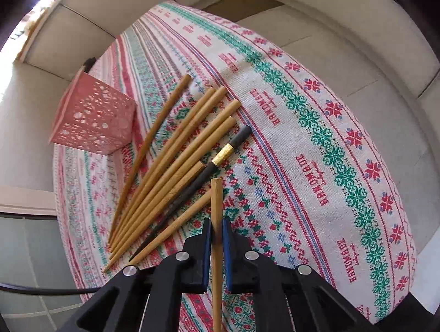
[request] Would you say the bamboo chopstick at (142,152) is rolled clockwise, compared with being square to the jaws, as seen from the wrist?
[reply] Yes
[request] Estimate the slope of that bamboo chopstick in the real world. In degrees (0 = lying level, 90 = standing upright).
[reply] 3°
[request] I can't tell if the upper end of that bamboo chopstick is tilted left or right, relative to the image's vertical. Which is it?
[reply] Right
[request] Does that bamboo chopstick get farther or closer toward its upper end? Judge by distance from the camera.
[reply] Closer
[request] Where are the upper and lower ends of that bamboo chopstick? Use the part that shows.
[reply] (188,75) and (110,236)
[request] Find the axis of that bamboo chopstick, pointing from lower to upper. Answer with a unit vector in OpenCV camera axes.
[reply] [0.54, -0.84, -0.12]
